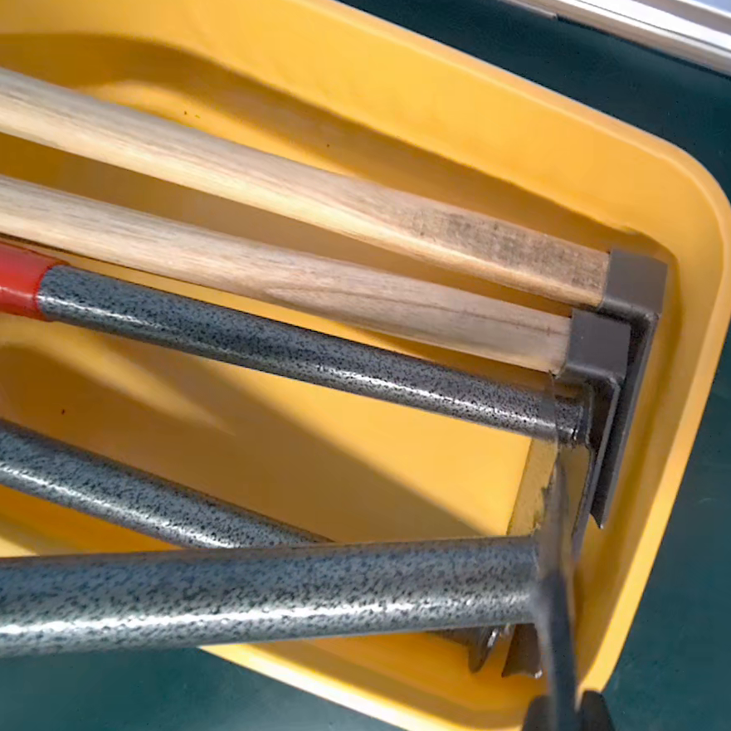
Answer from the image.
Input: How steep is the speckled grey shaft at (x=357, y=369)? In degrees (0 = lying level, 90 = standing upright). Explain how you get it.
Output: Ends: right (x=588, y=428); left (x=40, y=287)
Axis, left to right (right, down, forward): x=0.97, y=0.23, z=-0.10
Up: x=-0.28, y=-0.23, z=-0.93
Result: 13 deg
